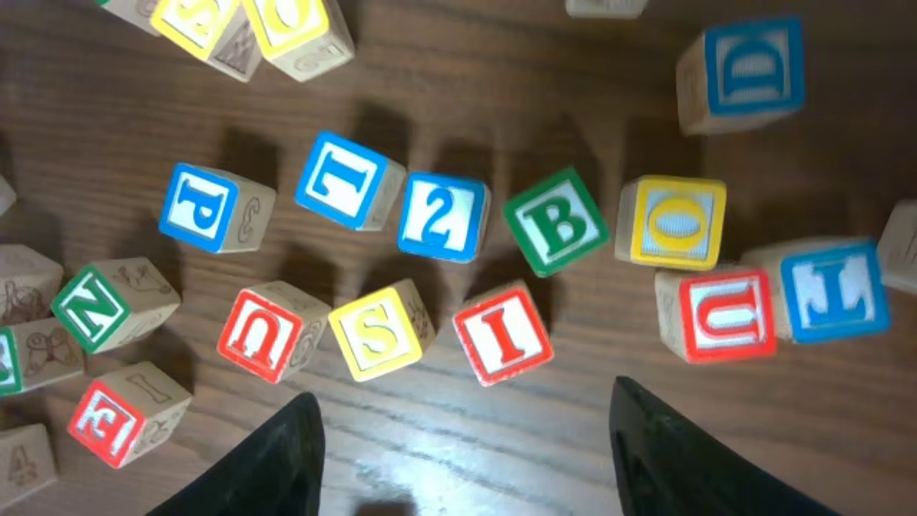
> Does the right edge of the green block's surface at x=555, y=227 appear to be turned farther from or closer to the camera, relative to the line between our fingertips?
Closer
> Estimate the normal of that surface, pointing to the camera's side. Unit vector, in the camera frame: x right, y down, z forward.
[-0.17, 0.03, -0.99]
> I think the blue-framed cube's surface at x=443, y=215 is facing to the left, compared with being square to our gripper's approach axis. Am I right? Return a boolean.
True
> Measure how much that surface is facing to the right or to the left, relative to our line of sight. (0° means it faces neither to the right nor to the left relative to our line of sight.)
Left by 10 degrees
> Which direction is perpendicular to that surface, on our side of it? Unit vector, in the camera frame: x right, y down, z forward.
[-0.14, 0.06, -0.99]
